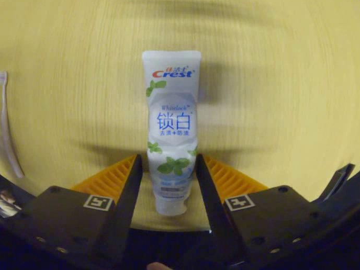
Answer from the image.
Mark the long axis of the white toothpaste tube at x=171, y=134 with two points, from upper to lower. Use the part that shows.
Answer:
x=170, y=50 and x=171, y=216
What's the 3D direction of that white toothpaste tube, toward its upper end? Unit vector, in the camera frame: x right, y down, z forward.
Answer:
x=0.00, y=-0.94, z=-0.33
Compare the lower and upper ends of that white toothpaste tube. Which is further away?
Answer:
the lower end
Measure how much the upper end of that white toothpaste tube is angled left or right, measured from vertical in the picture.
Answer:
0°
